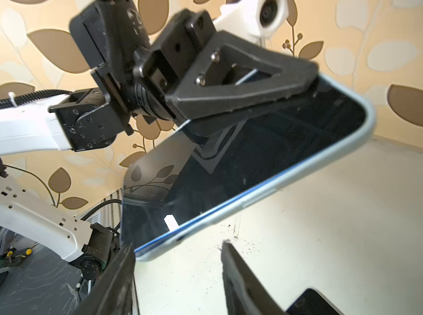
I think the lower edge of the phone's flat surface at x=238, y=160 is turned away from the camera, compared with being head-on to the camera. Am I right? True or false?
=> False
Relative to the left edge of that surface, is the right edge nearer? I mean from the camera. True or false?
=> True
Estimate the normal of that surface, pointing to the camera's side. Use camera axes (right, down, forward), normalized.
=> x=-0.46, y=-0.54, z=-0.71
